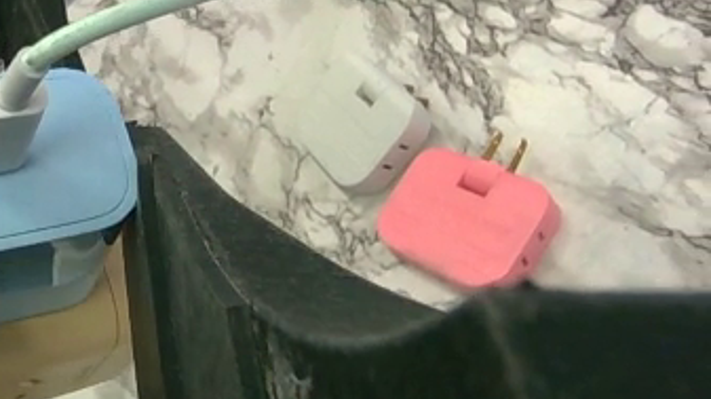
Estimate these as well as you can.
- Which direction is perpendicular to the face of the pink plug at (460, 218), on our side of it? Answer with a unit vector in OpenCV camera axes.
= (-0.40, -0.45, -0.80)
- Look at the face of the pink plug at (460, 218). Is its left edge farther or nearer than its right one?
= Farther
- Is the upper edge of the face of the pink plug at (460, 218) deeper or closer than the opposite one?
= Deeper
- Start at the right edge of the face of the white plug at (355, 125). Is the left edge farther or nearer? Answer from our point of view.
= Farther
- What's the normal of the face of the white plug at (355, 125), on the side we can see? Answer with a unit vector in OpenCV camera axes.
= (-0.59, -0.27, -0.76)
